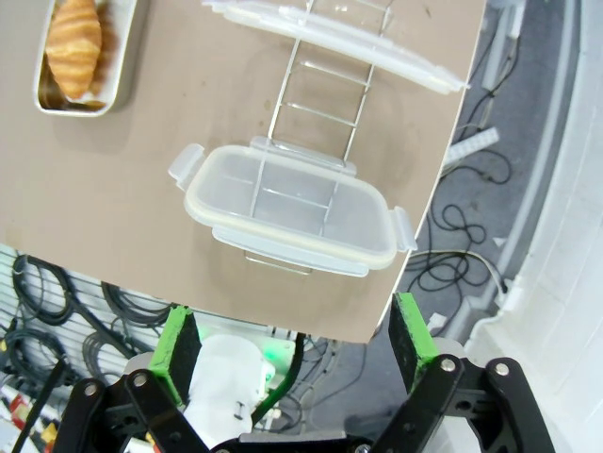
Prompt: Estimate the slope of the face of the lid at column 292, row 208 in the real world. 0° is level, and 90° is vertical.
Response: 76°

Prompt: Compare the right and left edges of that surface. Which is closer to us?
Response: the left edge

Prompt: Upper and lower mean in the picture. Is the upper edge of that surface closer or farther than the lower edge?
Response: farther

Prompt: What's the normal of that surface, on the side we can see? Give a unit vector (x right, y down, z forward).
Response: x=0.28, y=-0.80, z=-0.53

